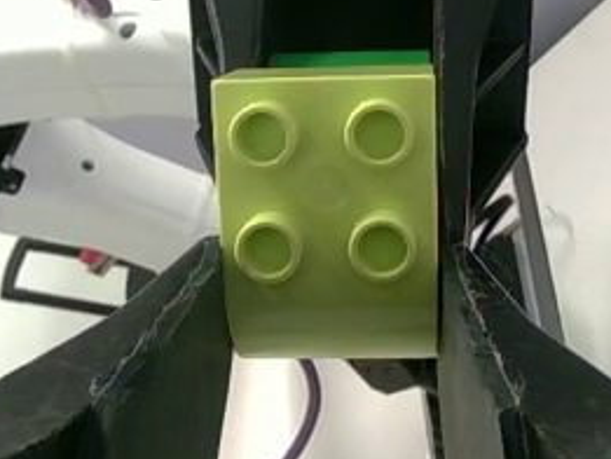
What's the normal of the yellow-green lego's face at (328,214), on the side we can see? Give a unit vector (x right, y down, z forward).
[-0.07, 0.34, -0.94]
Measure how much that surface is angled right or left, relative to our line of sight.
left by 3°
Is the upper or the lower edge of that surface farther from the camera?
the lower edge
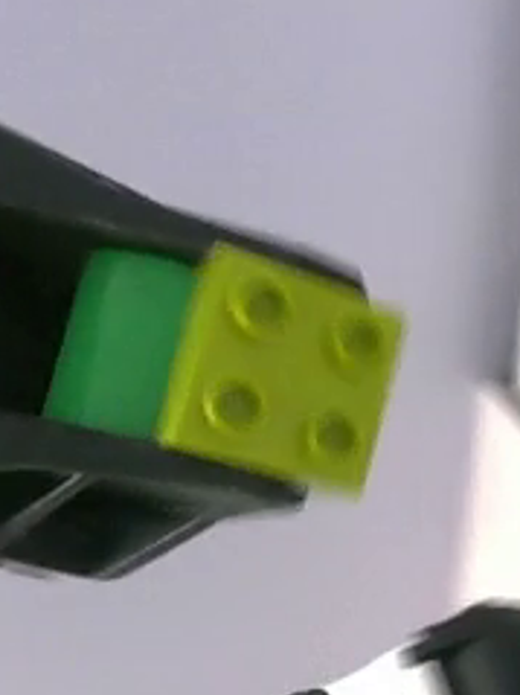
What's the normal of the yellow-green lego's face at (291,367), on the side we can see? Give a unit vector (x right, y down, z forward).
[0.19, -0.11, -0.97]
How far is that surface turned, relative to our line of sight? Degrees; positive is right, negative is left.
13
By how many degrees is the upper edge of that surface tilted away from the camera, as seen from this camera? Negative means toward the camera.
5
